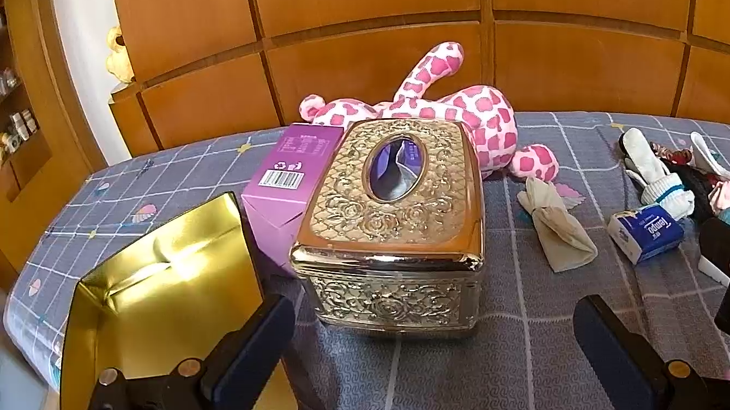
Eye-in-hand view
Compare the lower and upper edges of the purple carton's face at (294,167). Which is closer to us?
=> The lower edge.
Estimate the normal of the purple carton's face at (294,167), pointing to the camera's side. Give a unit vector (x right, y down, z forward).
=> (-0.03, -0.73, -0.68)
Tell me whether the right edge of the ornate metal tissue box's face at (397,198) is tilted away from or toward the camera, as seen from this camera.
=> Toward the camera.
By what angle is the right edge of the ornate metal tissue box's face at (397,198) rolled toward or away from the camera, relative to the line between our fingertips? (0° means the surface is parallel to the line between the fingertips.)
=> Toward the camera by 3°.
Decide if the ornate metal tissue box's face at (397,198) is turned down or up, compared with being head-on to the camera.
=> Up.
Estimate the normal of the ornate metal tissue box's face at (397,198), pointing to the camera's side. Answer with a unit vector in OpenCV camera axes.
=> (-0.17, -0.72, -0.67)
